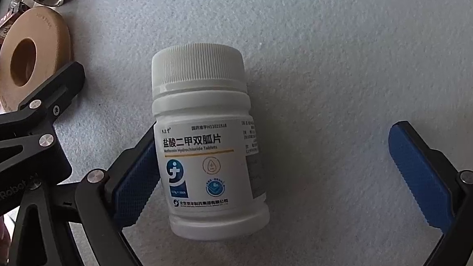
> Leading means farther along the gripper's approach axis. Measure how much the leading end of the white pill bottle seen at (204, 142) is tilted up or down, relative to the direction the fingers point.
Up by 59°
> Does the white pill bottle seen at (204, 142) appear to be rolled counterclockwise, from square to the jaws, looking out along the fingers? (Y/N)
Y
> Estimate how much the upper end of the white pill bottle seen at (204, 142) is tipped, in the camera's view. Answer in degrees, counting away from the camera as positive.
-4
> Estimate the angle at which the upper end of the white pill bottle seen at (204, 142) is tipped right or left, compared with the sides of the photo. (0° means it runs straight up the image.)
Left by 7°
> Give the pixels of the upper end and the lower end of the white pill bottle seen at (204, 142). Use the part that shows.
(197, 43) and (221, 239)
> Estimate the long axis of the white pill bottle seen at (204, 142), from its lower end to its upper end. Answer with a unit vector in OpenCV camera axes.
(-0.11, -0.99, -0.03)
